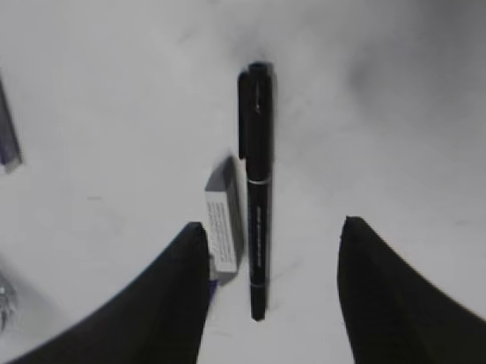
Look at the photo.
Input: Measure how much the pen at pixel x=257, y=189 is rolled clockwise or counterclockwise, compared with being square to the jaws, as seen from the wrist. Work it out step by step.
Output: Ends: lower x=260, y=320; upper x=253, y=62
Axis, upper to lower (right, down, forward): (0.04, 0.85, 0.53)
Fingers: (0.05, -0.45, 0.89)
Result: 0 deg
